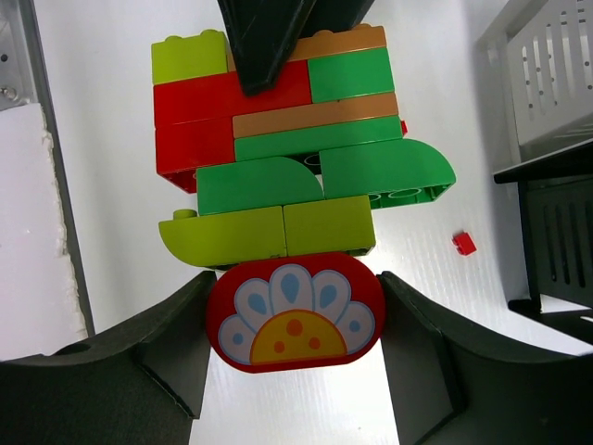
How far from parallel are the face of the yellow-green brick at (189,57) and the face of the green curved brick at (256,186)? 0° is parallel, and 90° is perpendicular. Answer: 6°.
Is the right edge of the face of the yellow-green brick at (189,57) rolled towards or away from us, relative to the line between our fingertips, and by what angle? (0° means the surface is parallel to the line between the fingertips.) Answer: 5° towards.
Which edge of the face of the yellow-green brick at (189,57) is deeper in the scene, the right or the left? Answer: Left.
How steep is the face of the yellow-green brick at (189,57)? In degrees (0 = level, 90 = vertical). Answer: 8°.
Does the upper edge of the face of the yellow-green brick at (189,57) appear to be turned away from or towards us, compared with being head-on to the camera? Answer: Away.
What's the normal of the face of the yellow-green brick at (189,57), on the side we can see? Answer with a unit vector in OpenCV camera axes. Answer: (-0.11, -0.16, -0.98)
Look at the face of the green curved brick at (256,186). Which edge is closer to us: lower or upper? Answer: Lower.
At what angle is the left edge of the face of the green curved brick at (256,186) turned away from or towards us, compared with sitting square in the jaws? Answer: 4° away.
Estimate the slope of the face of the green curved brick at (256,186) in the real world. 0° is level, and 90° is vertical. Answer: 14°.
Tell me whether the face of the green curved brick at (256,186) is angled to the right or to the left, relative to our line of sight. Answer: Left.
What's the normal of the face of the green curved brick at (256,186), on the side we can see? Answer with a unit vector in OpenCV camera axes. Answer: (-0.09, -0.26, -0.96)
